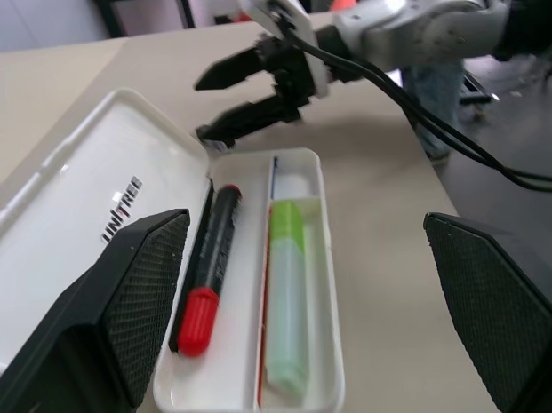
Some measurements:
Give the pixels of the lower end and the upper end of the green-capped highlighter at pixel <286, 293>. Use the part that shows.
<285, 398> and <288, 201>

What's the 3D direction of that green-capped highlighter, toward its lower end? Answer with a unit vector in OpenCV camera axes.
(-0.03, 0.76, -0.65)

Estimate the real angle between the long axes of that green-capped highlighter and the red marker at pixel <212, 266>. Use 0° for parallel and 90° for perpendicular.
4 degrees

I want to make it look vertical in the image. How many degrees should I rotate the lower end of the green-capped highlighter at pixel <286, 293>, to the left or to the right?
turn it right by 1 degree

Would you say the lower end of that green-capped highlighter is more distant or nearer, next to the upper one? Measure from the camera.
nearer

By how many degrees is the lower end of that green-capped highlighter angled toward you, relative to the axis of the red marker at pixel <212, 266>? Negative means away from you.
-4

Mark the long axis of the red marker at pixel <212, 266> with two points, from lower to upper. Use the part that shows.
<191, 356> and <230, 185>

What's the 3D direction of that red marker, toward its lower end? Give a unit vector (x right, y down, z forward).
(-0.06, 0.71, -0.70)

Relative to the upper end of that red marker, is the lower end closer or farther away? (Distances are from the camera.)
closer

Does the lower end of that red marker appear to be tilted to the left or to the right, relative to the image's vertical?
left

